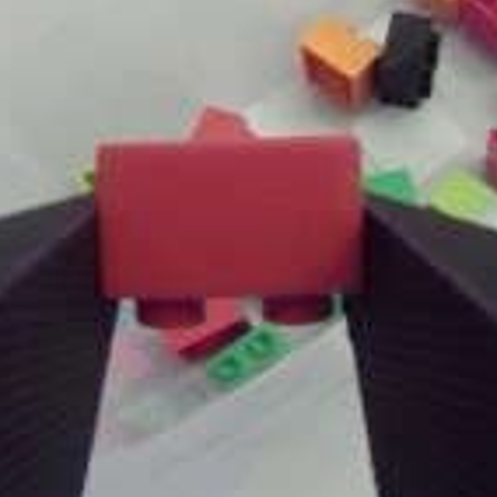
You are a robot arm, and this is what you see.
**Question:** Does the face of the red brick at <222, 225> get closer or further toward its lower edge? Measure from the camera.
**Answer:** Further.

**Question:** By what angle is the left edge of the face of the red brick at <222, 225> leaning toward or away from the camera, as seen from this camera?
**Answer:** Away by 2°.

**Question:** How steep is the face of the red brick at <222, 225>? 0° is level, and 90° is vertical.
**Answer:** 30°.

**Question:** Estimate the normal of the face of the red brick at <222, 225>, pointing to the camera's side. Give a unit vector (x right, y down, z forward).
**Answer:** (0.01, 0.17, -0.99)

